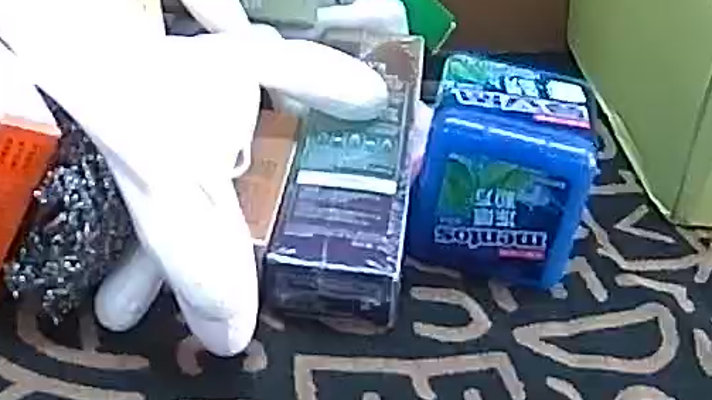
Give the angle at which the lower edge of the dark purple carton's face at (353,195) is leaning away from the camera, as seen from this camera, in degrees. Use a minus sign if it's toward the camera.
-52
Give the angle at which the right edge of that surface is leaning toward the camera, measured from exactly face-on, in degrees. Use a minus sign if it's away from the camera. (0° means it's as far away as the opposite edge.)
-5
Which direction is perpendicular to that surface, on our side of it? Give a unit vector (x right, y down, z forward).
[0.06, -0.79, -0.61]
